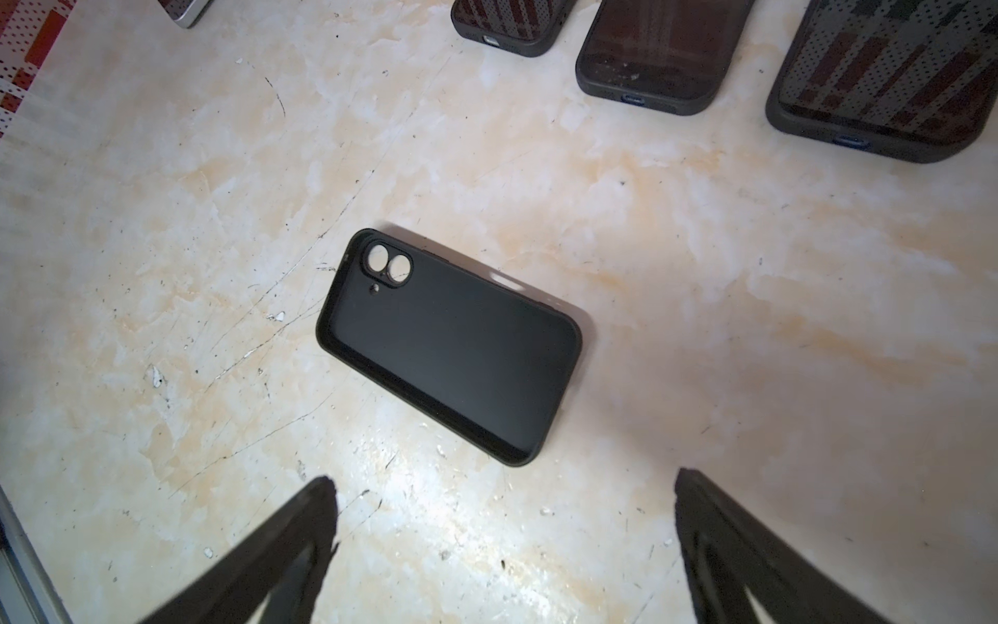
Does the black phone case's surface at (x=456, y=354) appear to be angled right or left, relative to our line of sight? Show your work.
Normal (right, down, forward): x=-0.31, y=-0.14, z=-0.94
Result: Left.
